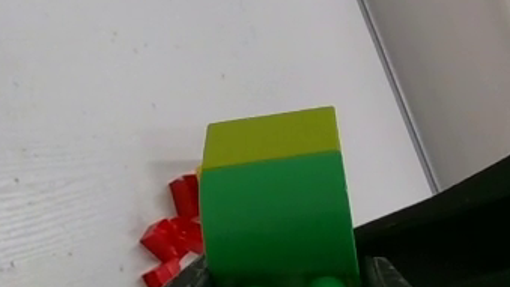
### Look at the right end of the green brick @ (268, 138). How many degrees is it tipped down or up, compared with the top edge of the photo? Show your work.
Ends: right (337, 129); left (199, 148)
Result: 8 degrees up.

